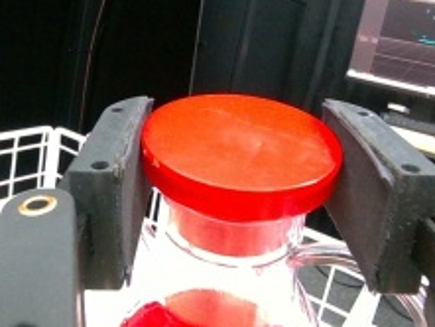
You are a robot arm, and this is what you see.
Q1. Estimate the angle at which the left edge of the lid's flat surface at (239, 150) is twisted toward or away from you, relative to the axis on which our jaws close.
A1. 4 degrees toward

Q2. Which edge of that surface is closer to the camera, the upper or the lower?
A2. lower

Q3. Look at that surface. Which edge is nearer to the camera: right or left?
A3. left

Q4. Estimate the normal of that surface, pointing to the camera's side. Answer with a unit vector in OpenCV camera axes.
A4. [0.10, -0.85, -0.51]

